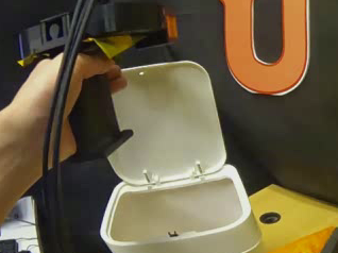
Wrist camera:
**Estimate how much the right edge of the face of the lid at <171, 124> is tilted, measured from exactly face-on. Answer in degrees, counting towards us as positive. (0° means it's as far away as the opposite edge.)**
3

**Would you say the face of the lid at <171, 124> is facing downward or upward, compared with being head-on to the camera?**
down

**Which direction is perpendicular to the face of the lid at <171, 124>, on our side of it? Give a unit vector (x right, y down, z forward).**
(-0.05, 0.37, -0.93)

